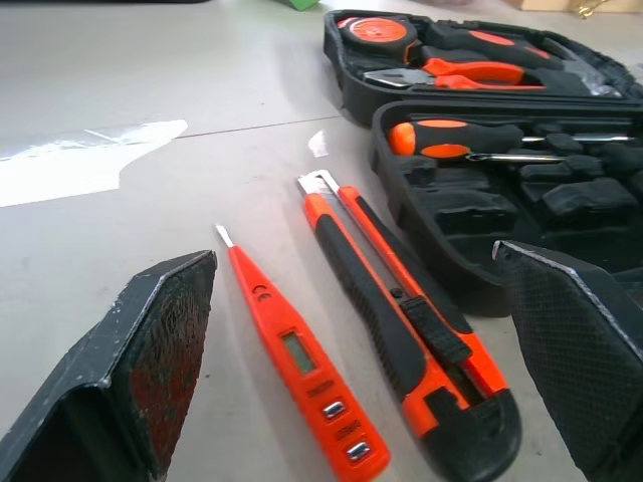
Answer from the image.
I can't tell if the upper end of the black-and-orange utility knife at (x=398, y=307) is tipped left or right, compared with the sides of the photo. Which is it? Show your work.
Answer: Ends: upper (x=309, y=171); lower (x=506, y=472)
Result: Left.
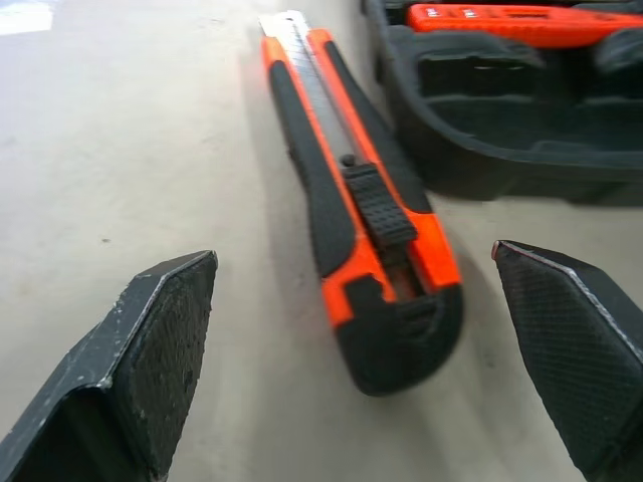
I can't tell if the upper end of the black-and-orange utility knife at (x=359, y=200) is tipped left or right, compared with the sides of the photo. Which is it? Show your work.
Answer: Ends: upper (x=283, y=9); lower (x=429, y=381)
Result: Left.
